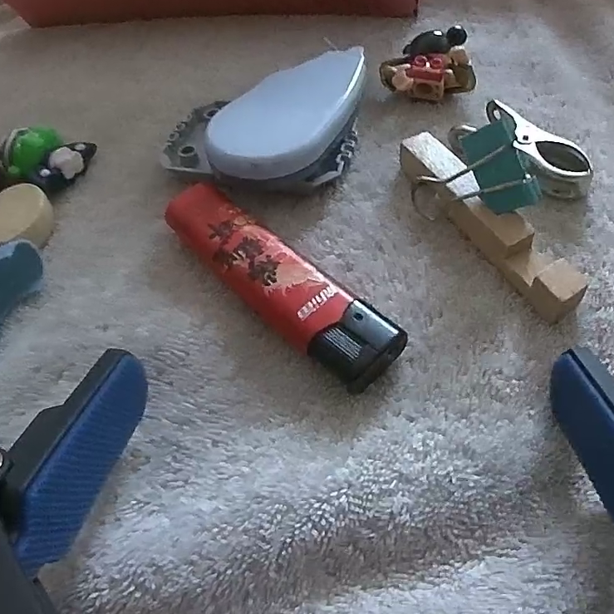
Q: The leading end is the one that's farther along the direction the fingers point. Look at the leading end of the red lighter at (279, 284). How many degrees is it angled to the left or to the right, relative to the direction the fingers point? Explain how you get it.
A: Ends: left (176, 194); right (386, 371)
Axis, right to left (right, down, forward): (-0.69, -0.57, 0.45)
Fingers: (0.07, -0.44, 0.90)
Result: left by 50°
